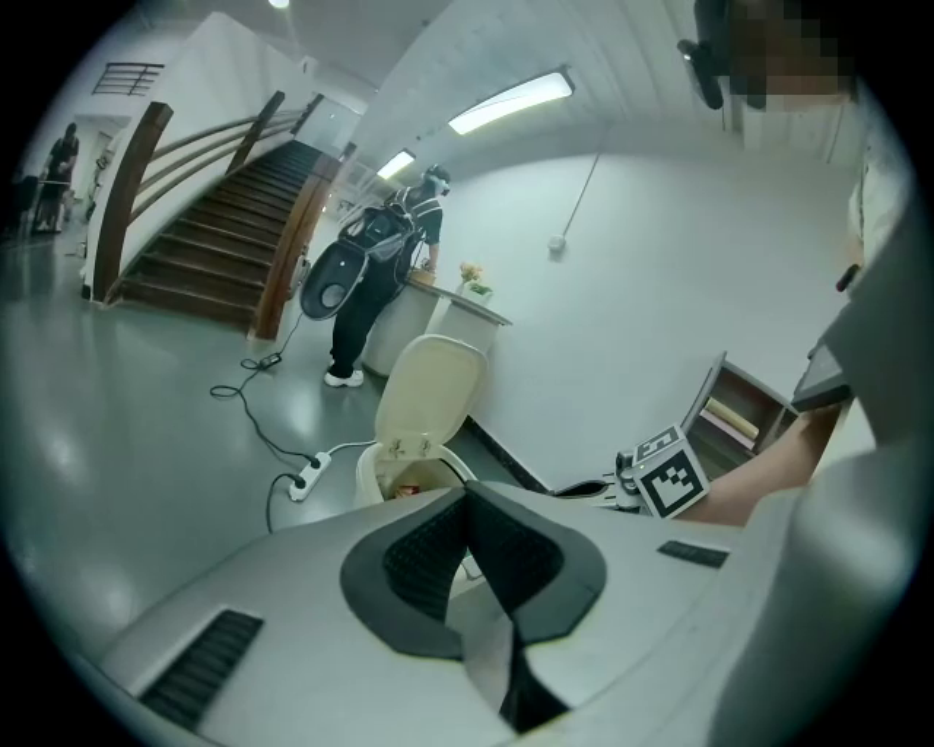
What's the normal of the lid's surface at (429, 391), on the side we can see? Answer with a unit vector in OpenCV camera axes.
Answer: x=0.47, y=0.44, z=-0.77
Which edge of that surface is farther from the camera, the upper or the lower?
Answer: lower
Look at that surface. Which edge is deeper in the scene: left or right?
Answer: right
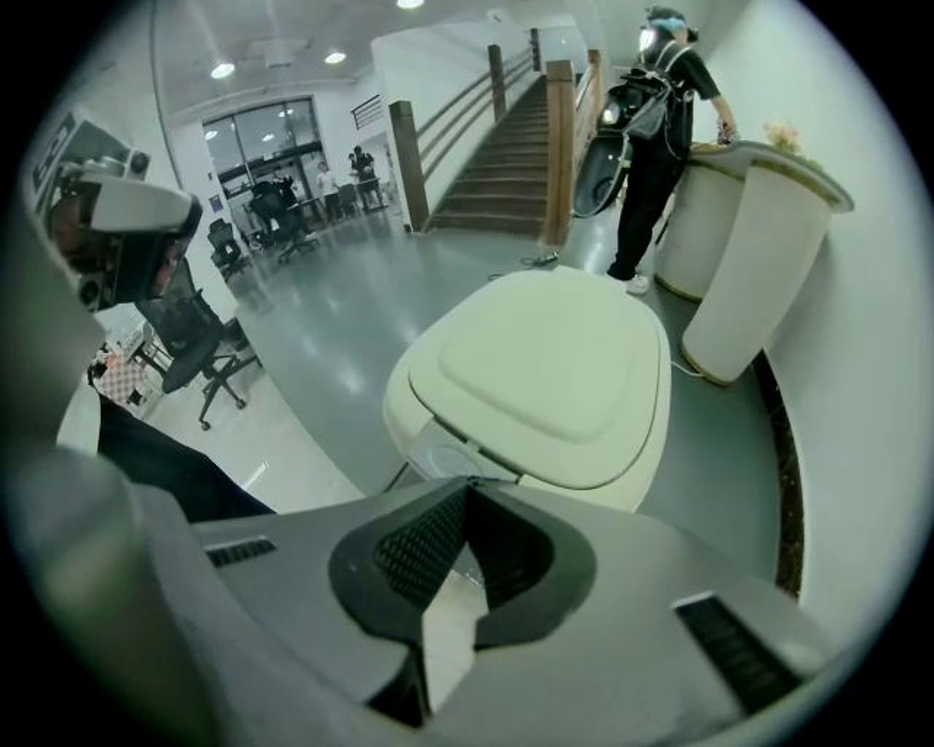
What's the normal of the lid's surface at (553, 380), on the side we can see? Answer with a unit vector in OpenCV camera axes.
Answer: x=-0.10, y=-0.68, z=-0.73
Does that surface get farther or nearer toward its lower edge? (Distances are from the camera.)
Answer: nearer
